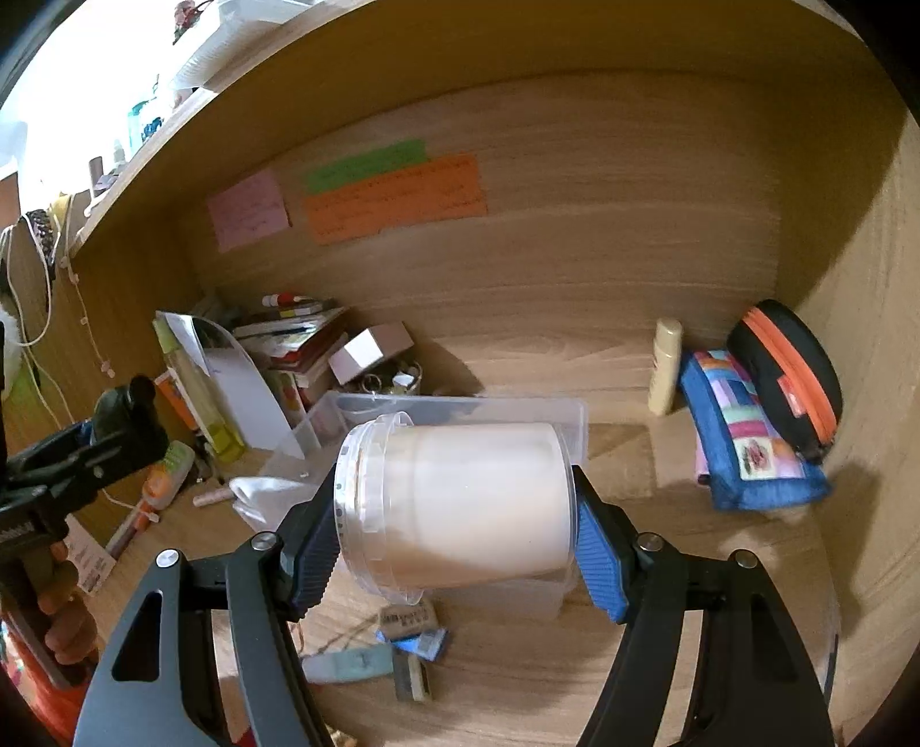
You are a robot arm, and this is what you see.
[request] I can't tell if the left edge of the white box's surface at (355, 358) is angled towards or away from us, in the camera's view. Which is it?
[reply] Away from us
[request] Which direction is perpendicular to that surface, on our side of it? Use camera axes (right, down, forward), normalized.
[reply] (-0.33, 0.27, -0.90)
